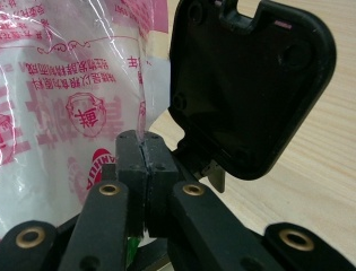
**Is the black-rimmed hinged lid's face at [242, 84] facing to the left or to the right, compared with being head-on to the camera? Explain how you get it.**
Normal (right, down, forward): x=-0.81, y=0.30, z=-0.50
Result: To the left.

